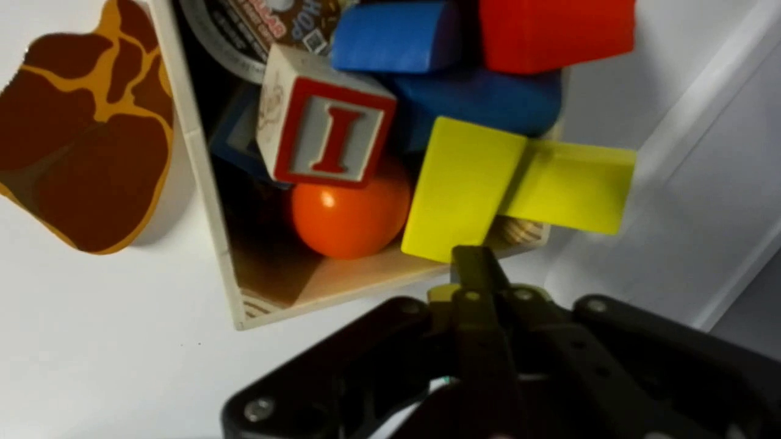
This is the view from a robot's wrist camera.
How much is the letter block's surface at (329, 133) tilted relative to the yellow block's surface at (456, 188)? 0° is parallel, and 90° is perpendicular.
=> 29 degrees.
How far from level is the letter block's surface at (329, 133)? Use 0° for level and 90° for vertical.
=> 10 degrees.
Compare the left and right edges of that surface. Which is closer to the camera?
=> Left.
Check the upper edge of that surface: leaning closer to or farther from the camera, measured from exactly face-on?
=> Closer.
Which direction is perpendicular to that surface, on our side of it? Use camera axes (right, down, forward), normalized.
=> (0.45, 0.51, -0.74)
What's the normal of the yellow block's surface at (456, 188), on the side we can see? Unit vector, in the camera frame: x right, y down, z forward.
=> (-0.03, 0.50, -0.87)
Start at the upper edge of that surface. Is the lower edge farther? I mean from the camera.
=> Yes.
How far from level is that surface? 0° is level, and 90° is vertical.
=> 23 degrees.
